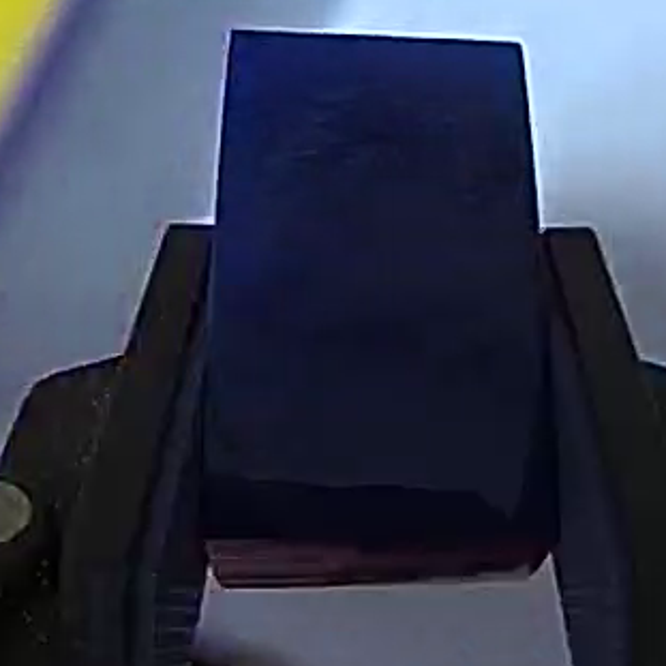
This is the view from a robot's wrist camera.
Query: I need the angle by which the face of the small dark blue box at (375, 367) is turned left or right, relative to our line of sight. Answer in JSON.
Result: {"direction": "left", "degrees": 1}
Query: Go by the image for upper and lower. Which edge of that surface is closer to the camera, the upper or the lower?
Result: lower
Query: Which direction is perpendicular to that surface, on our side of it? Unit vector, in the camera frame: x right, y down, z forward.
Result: (-0.05, -0.26, -0.96)
